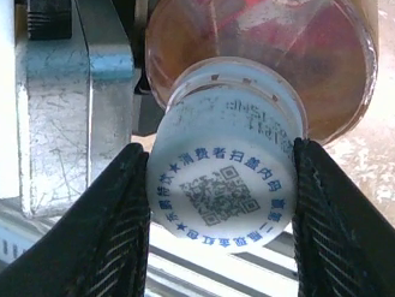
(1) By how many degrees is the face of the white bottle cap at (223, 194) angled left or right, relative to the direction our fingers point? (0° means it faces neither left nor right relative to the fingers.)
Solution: left by 1°
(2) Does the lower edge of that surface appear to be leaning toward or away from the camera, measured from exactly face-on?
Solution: away from the camera
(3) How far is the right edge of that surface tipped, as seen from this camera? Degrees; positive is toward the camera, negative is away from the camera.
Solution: 1
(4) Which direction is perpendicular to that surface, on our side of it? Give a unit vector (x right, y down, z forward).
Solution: [-0.06, 0.58, -0.81]
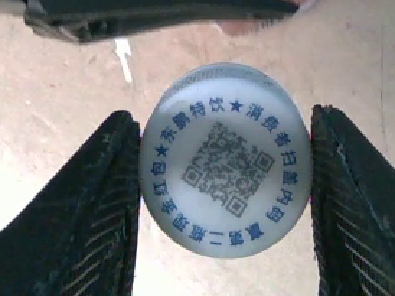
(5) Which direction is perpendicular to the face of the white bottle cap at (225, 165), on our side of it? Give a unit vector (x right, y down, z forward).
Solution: [-0.01, 0.30, -0.95]
